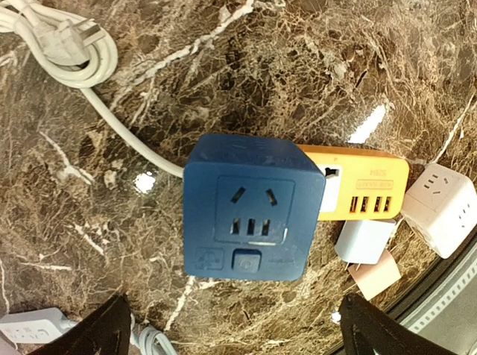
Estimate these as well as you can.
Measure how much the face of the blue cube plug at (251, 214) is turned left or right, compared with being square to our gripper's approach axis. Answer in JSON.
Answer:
{"direction": "right", "degrees": 1}
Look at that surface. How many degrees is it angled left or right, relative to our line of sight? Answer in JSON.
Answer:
{"direction": "right", "degrees": 5}
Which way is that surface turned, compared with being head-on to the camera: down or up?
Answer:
Down.
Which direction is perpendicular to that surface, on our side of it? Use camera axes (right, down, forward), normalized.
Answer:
[0.03, 0.34, -0.94]
